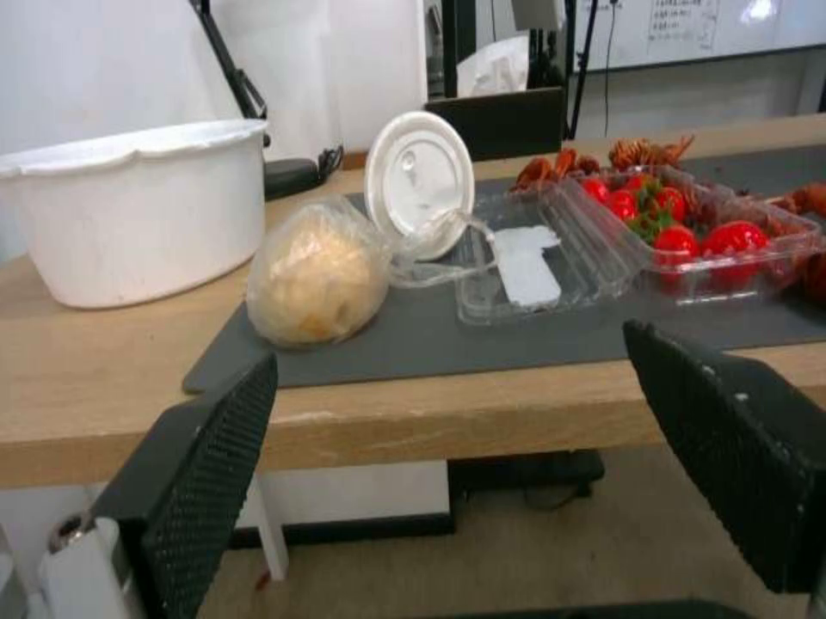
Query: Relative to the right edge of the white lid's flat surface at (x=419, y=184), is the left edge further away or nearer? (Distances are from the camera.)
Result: nearer
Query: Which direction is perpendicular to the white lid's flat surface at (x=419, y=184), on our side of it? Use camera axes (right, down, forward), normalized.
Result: (0.17, 0.09, -0.98)
